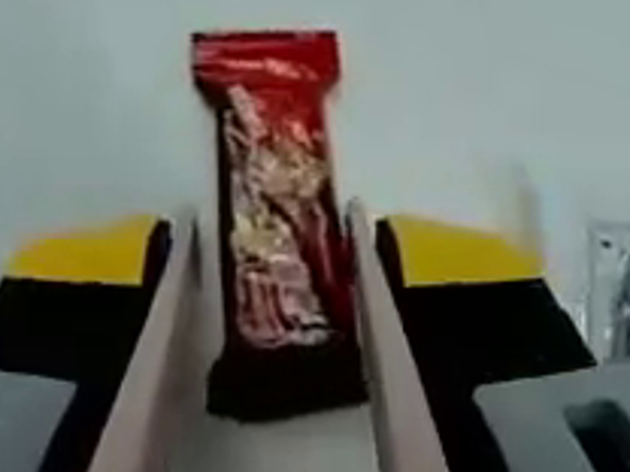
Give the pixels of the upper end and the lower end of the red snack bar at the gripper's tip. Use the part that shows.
<265, 29> and <296, 417>

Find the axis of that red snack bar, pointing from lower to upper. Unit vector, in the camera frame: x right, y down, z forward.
x=-0.10, y=-0.95, z=0.30

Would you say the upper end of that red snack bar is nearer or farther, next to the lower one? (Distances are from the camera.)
Farther

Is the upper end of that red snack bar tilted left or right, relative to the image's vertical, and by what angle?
5 deg left

